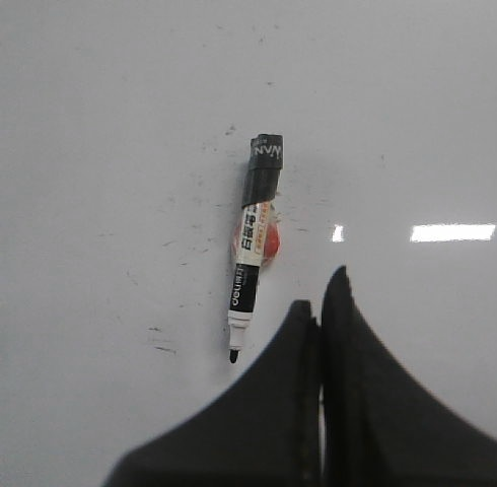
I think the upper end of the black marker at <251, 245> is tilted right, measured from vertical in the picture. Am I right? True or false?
true

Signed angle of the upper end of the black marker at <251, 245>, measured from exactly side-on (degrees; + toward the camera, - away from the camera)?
1

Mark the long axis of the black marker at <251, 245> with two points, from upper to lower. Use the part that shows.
<270, 133> and <231, 362>

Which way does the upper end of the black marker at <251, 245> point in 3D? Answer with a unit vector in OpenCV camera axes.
x=0.16, y=-0.99, z=-0.01

